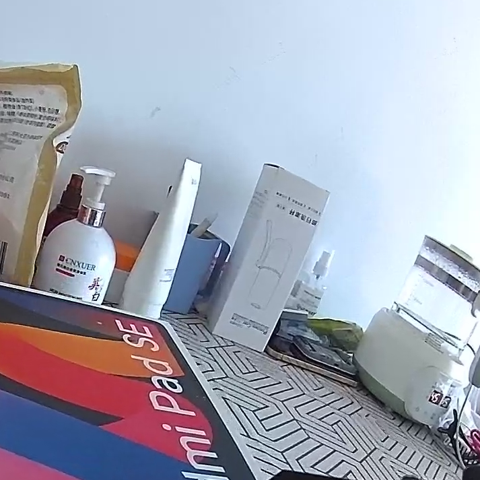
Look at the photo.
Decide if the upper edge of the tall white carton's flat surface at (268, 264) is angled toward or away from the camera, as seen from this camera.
toward the camera
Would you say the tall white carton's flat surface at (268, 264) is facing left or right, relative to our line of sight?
right
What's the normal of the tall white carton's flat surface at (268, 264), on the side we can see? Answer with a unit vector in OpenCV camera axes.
(0.18, 0.20, -0.96)
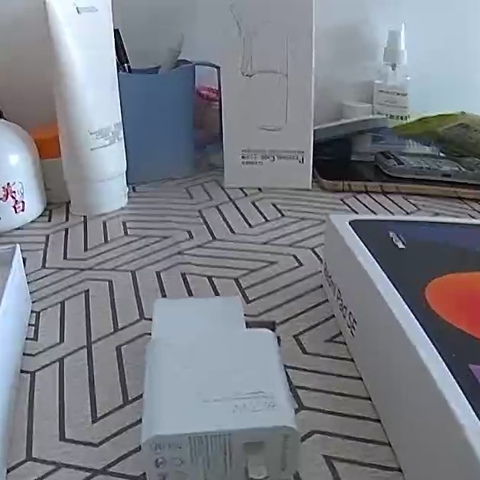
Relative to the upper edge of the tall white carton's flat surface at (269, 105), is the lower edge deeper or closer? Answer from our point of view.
deeper
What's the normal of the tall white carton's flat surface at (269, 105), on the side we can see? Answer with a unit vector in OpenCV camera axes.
(-0.06, 0.40, -0.92)
